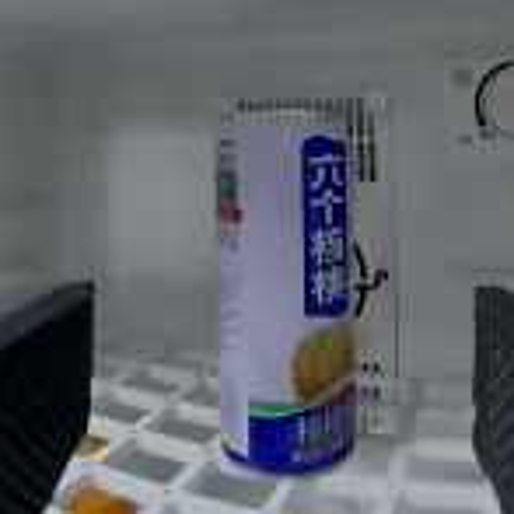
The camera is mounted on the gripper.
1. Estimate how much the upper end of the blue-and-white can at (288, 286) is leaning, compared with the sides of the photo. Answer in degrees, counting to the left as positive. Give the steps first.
Ends: upper (284, 110); lower (292, 477)
Result: 1
